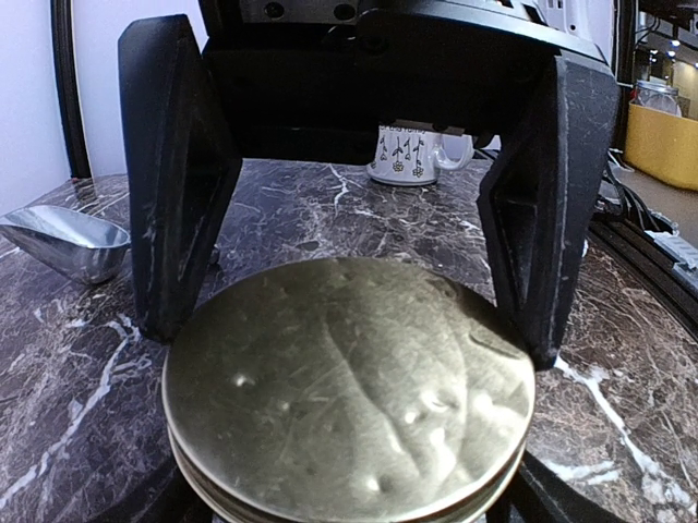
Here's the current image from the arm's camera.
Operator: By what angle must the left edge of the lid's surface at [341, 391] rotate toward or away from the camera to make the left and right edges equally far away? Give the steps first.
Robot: Normal (right, down, forward): (0.02, -0.83, -0.55)
Result: 0°
